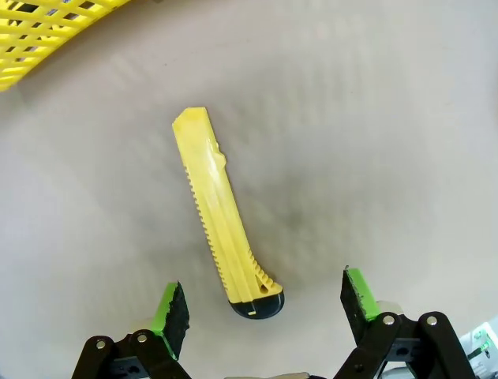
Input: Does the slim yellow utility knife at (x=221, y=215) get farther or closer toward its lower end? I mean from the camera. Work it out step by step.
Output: Ends: lower (x=258, y=321); upper (x=187, y=108)
Axis, upper to lower (right, down, forward): (0.28, 0.94, 0.19)
Result: Farther.
